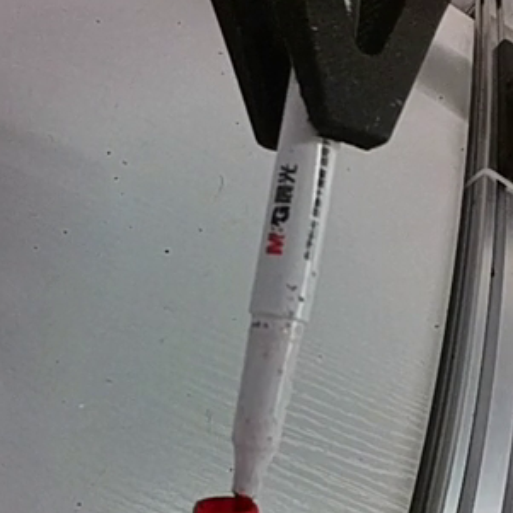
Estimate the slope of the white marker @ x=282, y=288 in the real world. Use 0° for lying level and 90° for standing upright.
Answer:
26°
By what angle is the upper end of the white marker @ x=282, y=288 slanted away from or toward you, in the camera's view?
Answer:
Away by 5°
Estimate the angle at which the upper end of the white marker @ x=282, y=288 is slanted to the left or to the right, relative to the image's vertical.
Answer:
Right by 10°
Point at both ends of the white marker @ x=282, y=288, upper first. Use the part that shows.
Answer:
x=315, y=81 and x=245, y=495
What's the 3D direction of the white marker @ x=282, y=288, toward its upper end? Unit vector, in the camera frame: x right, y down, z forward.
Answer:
[0.17, -0.98, 0.13]
